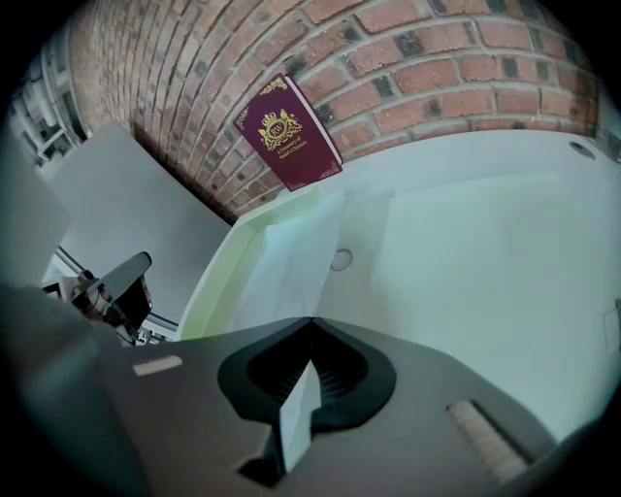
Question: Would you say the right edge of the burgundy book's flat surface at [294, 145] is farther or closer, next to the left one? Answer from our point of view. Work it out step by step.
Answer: Normal (right, down, forward): x=-0.28, y=0.82, z=-0.49
Result: Closer.

